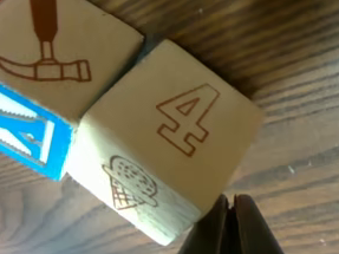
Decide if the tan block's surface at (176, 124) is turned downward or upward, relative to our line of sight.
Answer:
Up.
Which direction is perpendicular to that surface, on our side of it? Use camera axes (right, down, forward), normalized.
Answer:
(0.20, -0.33, -0.92)
